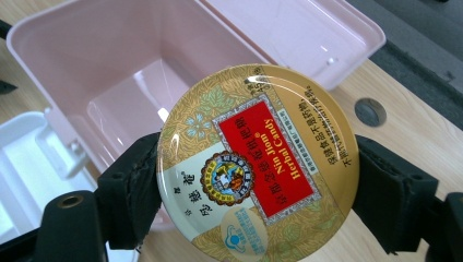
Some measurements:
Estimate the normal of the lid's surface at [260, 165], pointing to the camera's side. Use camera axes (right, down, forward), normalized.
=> (0.05, -0.08, -1.00)
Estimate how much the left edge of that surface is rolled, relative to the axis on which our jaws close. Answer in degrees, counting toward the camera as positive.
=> 2
